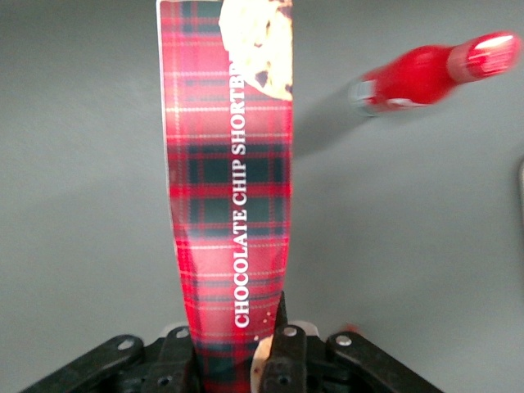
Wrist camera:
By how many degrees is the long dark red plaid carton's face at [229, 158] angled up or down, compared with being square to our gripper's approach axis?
down by 1°
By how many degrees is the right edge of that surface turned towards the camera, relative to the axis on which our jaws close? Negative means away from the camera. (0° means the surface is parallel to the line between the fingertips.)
0
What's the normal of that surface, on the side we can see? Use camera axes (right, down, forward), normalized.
(0.00, 0.16, -0.99)
